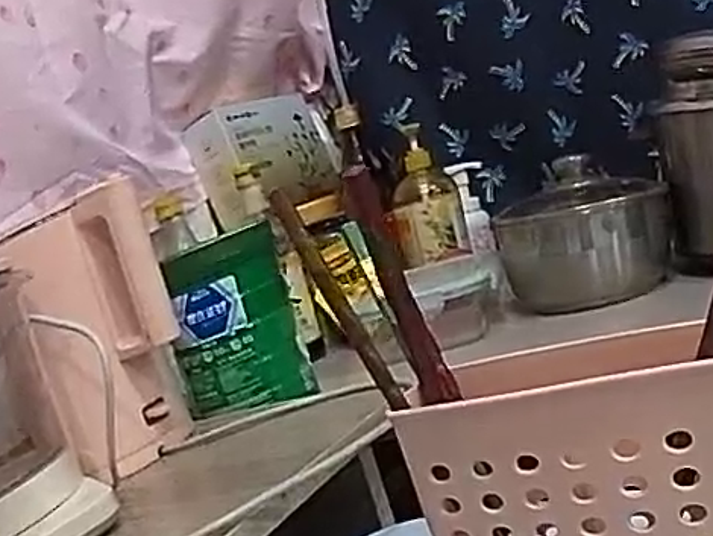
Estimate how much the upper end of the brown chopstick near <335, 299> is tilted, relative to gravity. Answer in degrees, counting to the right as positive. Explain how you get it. Ends: upper <272, 190>; lower <402, 408>
Axis, lower to upper (right, down, forward): (-0.52, -0.84, 0.13)
Up: (-0.30, -0.95, -0.09)
Result: -14
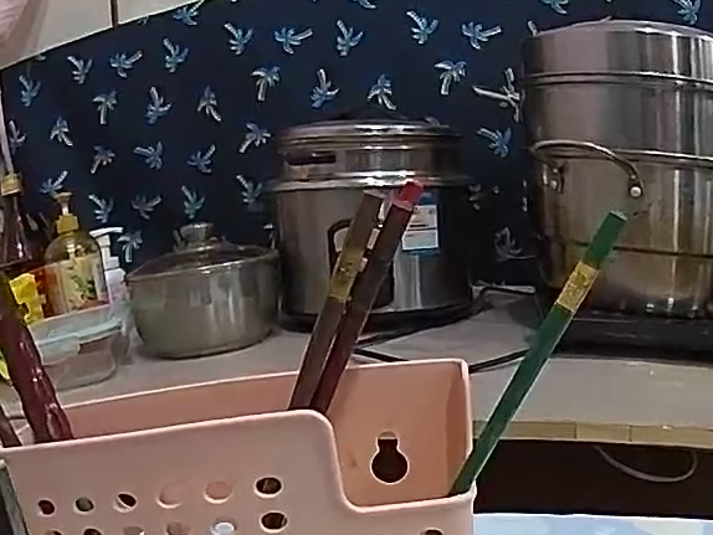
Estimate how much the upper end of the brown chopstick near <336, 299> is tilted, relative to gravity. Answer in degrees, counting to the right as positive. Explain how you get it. Ends: upper <376, 189>; lower <298, 410>
Axis, lower to upper (right, down, forward): (0.32, -0.93, -0.17)
Up: (-0.09, -0.99, -0.11)
Result: 24
